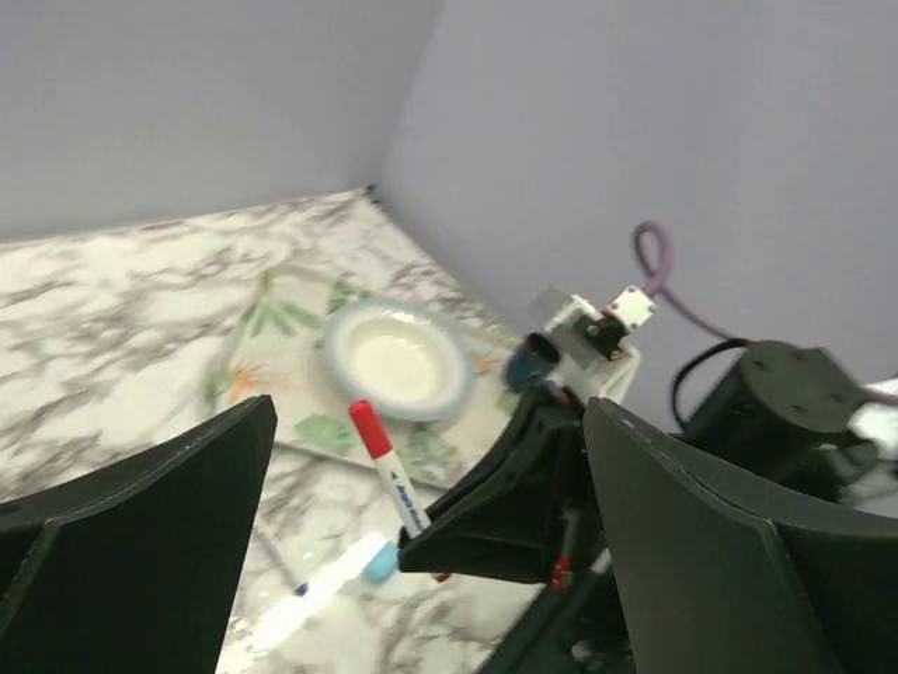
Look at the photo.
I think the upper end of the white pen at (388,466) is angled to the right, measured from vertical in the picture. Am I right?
no
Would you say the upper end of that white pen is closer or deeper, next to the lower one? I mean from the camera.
closer
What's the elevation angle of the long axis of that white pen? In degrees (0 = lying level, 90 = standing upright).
41 degrees
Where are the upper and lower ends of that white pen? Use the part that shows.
(356,402) and (422,532)
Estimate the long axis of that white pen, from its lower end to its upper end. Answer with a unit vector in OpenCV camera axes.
(-0.36, -0.87, -0.33)
